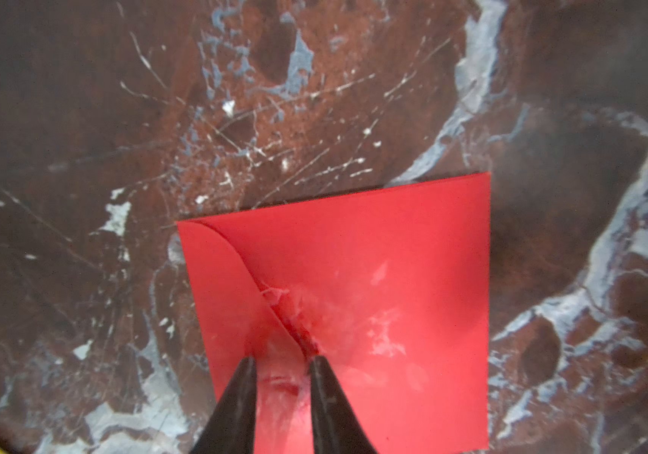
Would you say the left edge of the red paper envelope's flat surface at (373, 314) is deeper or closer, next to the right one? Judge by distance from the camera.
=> Closer
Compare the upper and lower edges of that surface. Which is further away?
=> Lower
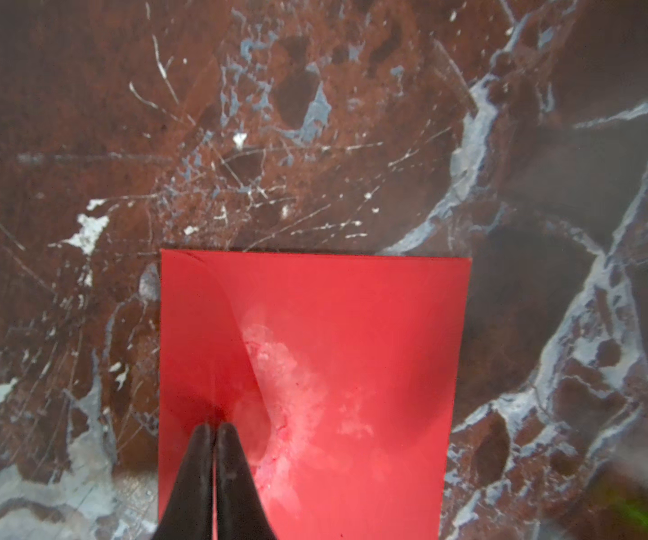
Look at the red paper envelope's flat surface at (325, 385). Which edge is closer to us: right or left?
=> Left
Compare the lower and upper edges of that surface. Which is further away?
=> Lower
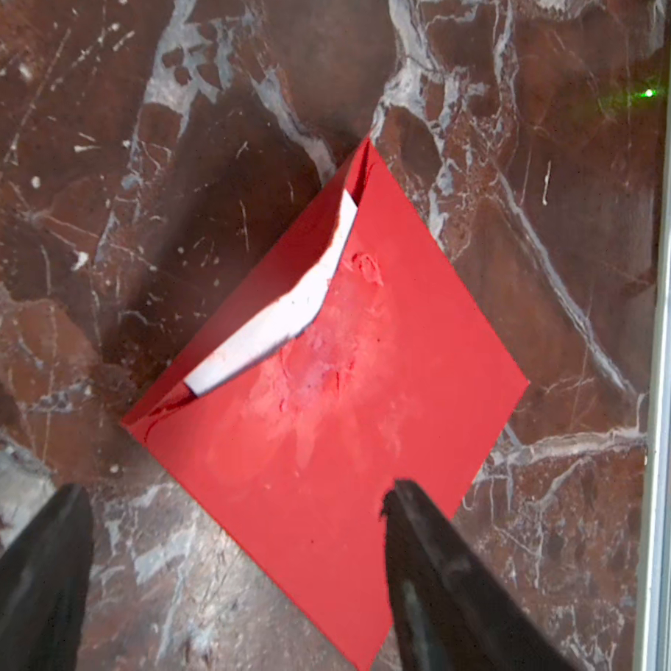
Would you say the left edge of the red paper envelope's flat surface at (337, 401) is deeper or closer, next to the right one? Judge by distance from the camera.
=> Closer
